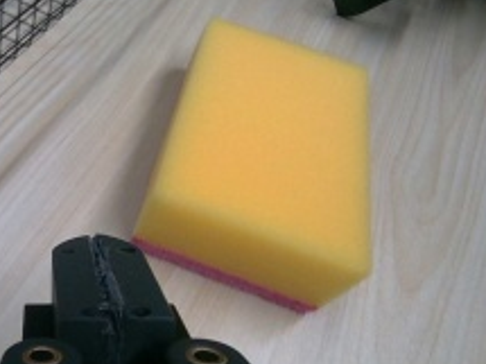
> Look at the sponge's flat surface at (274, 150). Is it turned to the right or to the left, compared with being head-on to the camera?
to the right
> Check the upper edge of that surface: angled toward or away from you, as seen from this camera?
away from me
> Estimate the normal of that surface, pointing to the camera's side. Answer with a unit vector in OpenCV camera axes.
x=0.42, y=-0.61, z=-0.67
